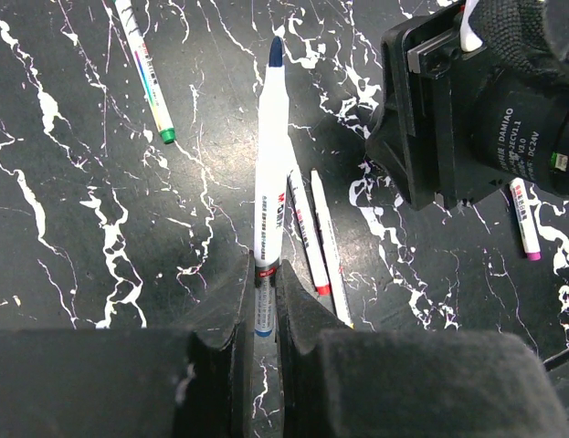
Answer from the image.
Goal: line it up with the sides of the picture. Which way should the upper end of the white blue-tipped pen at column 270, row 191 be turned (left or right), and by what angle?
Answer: Turn it 3° left.
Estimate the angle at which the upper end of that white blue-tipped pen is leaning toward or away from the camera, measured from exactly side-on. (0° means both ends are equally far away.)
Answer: 41° toward.
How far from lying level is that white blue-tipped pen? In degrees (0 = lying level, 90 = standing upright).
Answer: 37°.
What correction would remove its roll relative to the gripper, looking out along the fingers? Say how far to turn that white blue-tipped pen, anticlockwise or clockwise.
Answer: Turn it 3° anticlockwise.
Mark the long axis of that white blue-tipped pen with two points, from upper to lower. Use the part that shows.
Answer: column 278, row 37 and column 263, row 336
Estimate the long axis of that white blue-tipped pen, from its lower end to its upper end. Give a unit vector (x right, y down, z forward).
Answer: [0.07, -0.78, -0.63]
